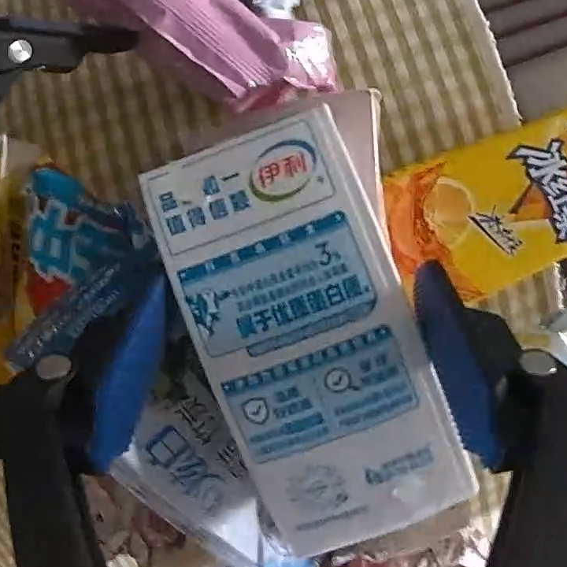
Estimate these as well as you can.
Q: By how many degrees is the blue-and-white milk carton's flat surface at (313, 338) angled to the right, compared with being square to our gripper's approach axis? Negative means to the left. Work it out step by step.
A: Normal (right, down, forward): x=-0.07, y=0.12, z=-0.99
Fingers: x=0.02, y=-0.51, z=0.86
Result: -3
